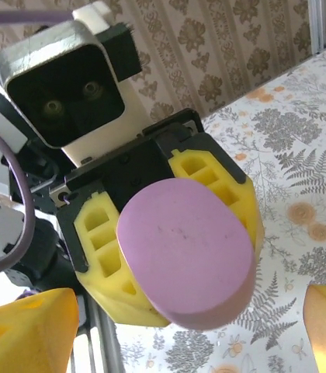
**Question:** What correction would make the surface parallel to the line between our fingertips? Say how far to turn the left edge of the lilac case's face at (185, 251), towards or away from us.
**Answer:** Turn it 12 deg towards us

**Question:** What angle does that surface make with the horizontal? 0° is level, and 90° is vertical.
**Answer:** 10 deg

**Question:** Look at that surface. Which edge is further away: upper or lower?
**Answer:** The upper edge

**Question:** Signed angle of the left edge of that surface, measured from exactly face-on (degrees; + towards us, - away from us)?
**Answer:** -14

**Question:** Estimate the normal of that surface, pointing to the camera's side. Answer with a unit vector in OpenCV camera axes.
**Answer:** (-0.28, -0.58, -0.76)

